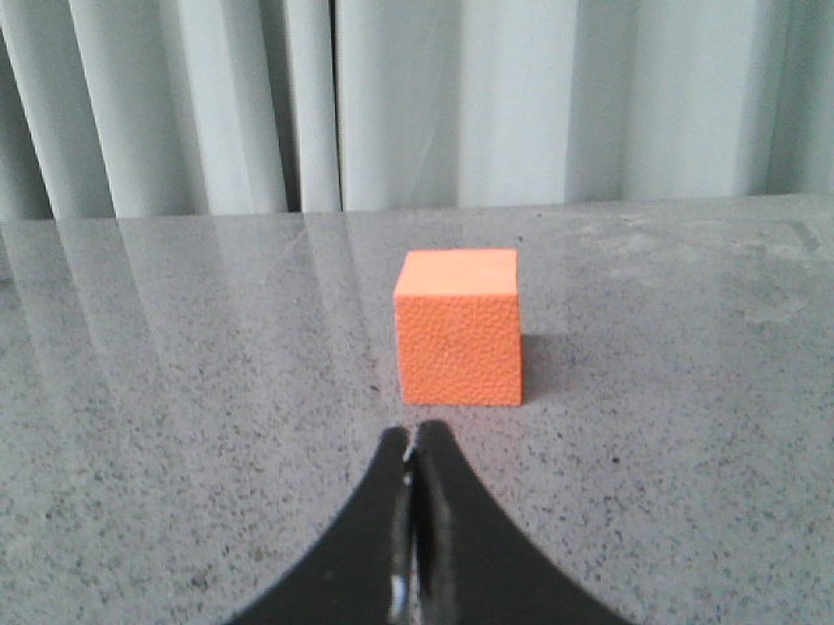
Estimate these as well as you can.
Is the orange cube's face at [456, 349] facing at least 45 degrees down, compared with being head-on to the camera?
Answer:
No.
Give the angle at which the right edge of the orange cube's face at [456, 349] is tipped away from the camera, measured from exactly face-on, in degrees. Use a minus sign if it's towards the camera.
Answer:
-5
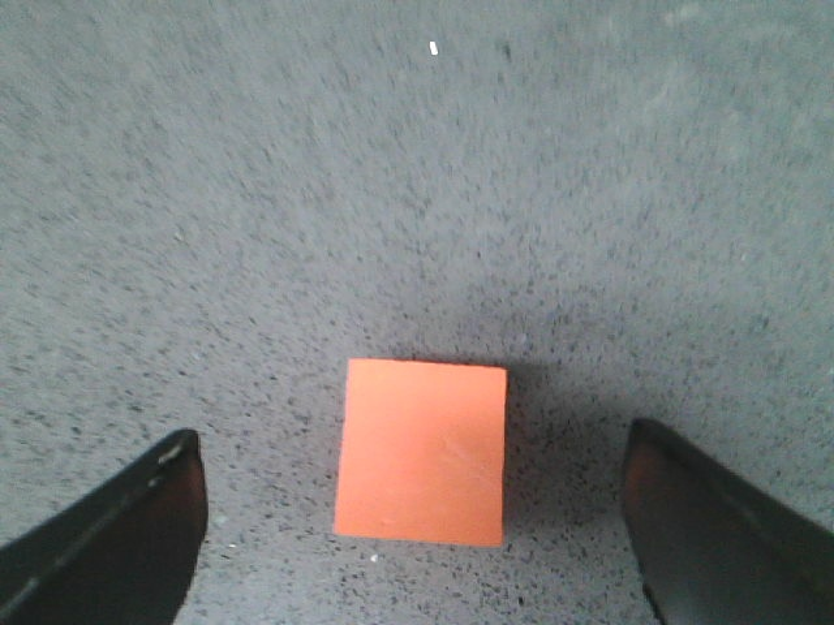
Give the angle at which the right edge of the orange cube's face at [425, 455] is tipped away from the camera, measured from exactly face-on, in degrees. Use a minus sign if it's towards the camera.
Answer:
3
